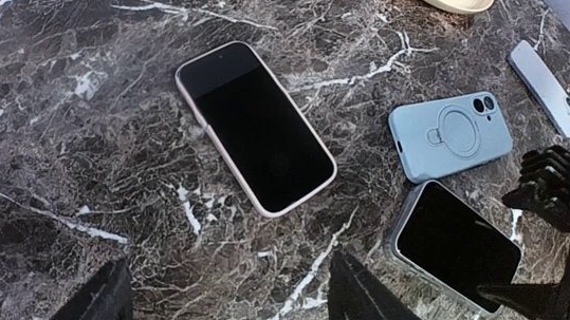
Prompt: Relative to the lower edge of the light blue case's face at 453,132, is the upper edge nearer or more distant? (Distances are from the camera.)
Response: More distant.

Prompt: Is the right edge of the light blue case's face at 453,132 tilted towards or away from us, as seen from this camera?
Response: Away from us.

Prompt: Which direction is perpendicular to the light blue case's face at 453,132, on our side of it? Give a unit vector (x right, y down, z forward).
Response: (0.22, -0.30, -0.93)

